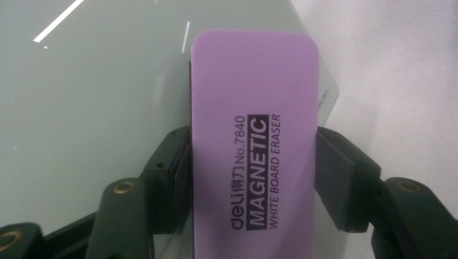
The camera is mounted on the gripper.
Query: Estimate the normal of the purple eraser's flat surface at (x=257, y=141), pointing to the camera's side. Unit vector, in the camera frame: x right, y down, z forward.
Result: [0.10, -0.01, -0.99]
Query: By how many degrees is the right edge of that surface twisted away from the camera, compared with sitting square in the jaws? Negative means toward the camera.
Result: 6
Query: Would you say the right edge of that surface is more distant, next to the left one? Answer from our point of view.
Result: yes
